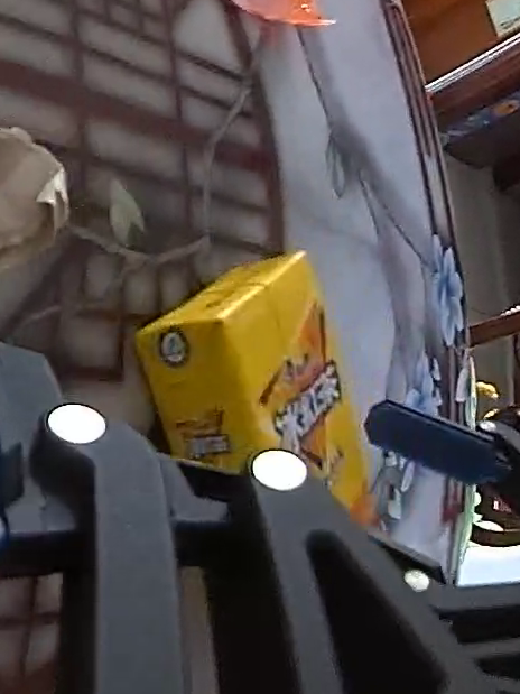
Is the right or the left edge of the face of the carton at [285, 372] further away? Right
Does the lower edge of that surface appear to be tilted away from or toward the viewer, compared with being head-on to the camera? Toward
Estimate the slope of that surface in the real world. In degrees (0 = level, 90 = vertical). 0 deg
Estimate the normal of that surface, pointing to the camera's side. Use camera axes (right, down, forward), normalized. (0.80, -0.12, -0.59)
